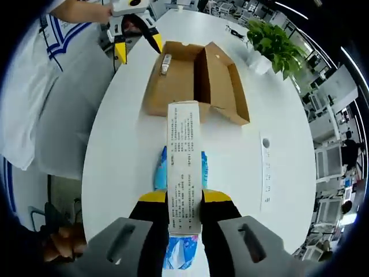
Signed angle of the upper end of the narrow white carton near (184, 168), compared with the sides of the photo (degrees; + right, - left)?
0
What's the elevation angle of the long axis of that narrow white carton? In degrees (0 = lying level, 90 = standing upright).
5 deg
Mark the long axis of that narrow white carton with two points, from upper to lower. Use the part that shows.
(185, 101) and (184, 234)
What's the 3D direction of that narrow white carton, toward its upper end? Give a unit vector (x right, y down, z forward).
[0.00, -0.97, 0.23]
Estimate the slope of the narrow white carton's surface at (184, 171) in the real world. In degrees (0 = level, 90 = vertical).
12 deg
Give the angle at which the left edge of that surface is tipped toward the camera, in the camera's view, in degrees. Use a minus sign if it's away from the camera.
-2
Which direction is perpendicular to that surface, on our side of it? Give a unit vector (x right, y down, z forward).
[-0.04, -0.23, -0.97]
